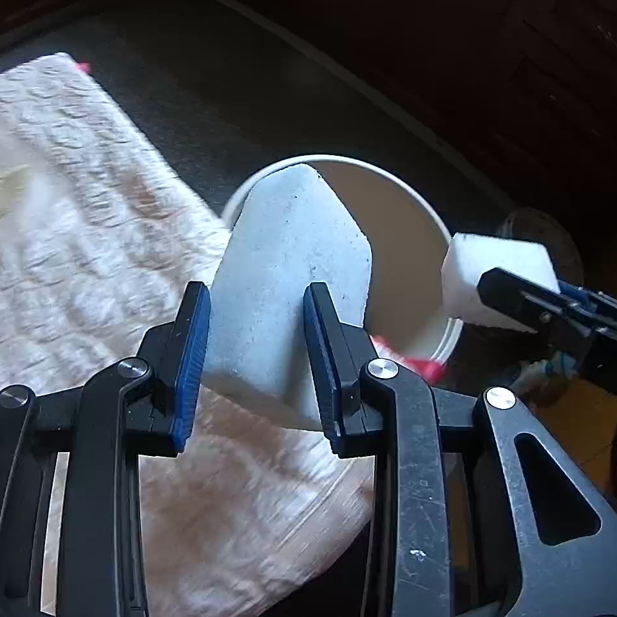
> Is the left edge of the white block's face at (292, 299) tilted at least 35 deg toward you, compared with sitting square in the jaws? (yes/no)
yes
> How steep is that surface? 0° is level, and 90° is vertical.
39 deg
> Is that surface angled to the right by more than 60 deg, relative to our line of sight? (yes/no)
no
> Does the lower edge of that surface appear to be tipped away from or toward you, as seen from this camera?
toward
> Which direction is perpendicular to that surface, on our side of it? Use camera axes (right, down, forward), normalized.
[0.79, -0.08, -0.60]
